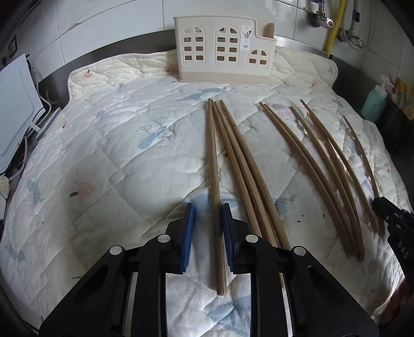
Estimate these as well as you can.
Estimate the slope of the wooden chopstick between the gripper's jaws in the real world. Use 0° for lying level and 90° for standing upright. 0°
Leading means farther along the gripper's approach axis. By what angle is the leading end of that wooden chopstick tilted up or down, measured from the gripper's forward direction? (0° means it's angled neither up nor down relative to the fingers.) up by 37°
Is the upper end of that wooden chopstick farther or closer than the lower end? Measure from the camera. farther
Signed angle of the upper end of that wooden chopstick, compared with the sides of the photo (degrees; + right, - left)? -4
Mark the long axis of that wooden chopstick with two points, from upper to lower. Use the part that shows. column 208, row 99 and column 221, row 295
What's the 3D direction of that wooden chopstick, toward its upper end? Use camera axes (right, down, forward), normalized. (-0.03, -0.80, 0.60)
